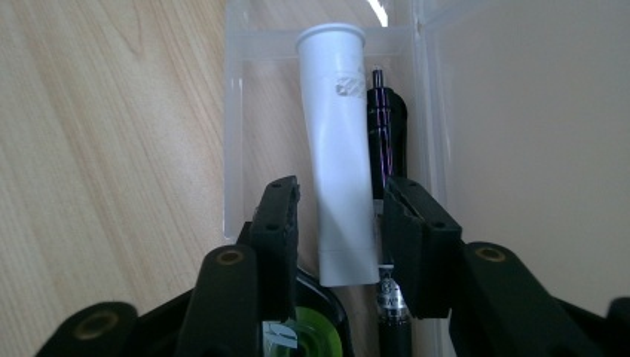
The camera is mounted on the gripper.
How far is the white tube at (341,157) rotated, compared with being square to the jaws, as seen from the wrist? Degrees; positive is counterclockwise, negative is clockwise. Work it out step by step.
Ends: upper (328,23); lower (352,284)
Axis, lower to upper (right, down, forward): x=-0.08, y=-0.99, z=0.09
Fingers: x=-0.01, y=-0.31, z=0.95
Result: 5

